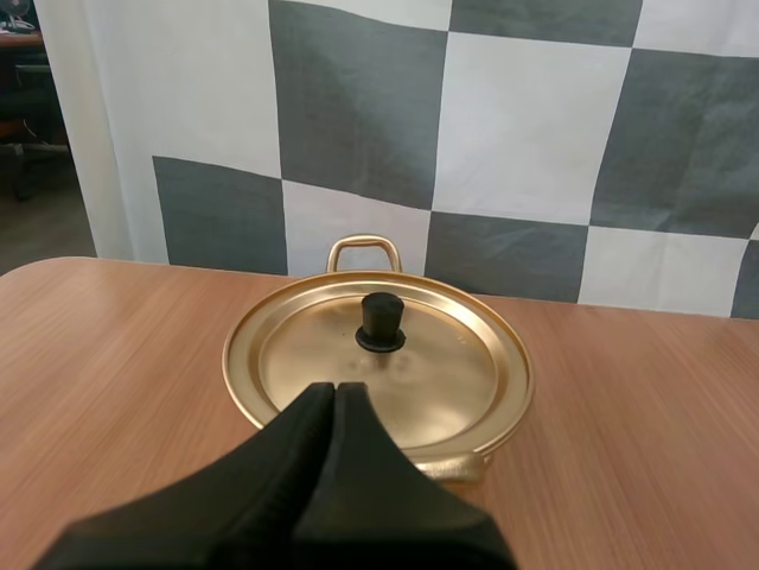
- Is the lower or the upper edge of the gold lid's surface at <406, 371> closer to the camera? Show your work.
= Normal (right, down, forward): [0.06, -0.85, -0.52]
Result: The lower edge
